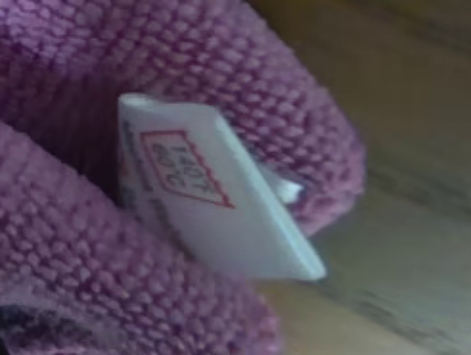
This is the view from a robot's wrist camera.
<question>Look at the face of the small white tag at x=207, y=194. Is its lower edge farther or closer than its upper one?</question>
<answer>Farther</answer>
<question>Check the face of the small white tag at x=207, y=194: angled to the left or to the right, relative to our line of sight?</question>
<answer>Left</answer>
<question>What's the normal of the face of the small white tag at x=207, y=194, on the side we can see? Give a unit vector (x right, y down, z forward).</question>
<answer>x=-0.40, y=0.57, z=-0.72</answer>
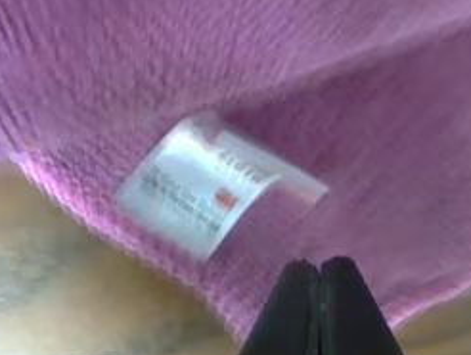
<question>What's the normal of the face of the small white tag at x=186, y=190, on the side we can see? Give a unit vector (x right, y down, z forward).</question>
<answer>x=0.14, y=0.29, z=-0.95</answer>
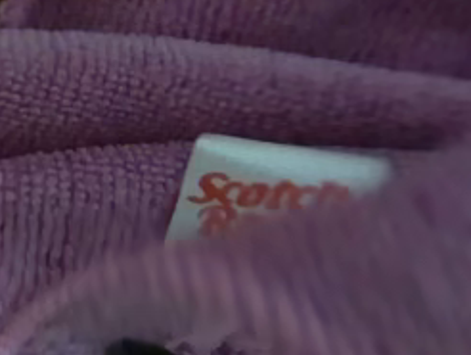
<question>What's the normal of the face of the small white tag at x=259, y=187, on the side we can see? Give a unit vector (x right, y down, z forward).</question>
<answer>x=0.46, y=0.23, z=-0.86</answer>
